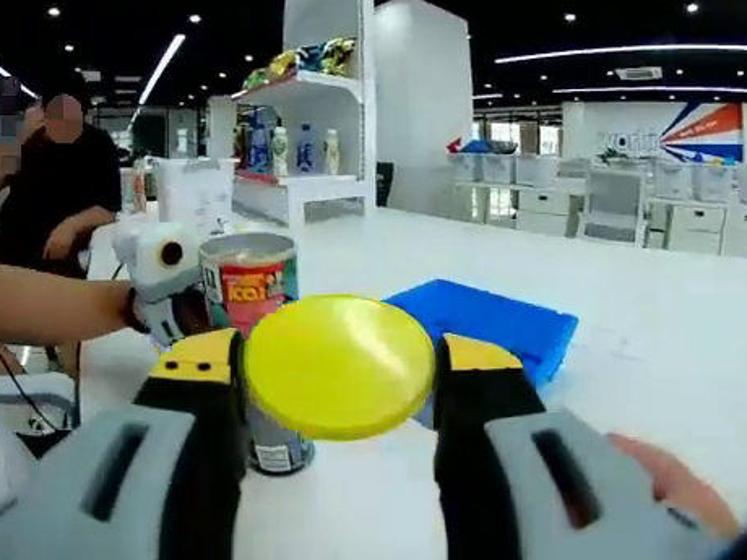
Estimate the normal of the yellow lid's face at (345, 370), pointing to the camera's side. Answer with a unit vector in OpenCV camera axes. (0.04, -0.69, -0.73)
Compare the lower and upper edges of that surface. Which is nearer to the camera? The lower edge.
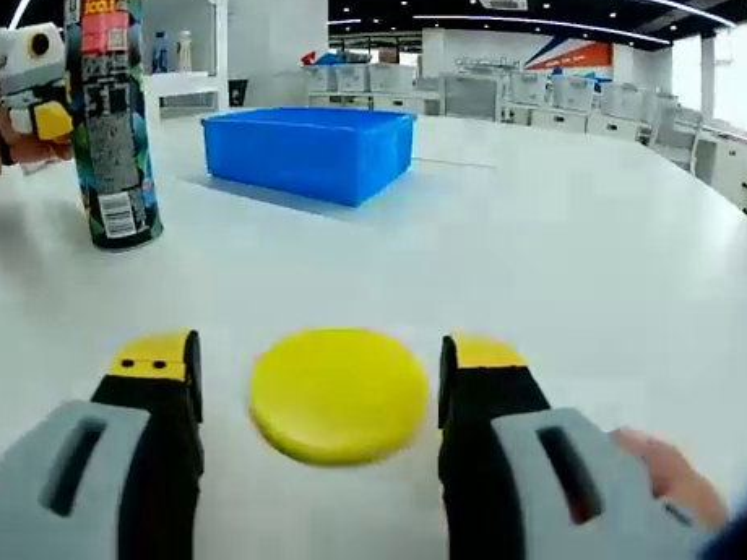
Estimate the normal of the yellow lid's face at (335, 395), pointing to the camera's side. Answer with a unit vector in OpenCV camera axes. (0.07, -0.81, -0.59)
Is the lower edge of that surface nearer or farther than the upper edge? Nearer.
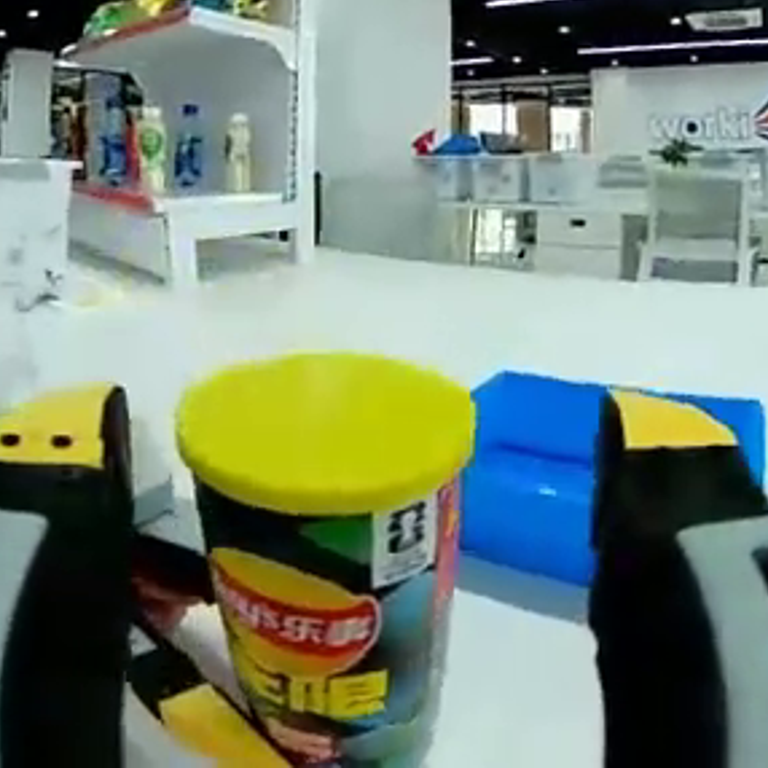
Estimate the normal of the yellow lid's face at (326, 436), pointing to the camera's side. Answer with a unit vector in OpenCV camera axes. (0.01, -0.90, -0.44)
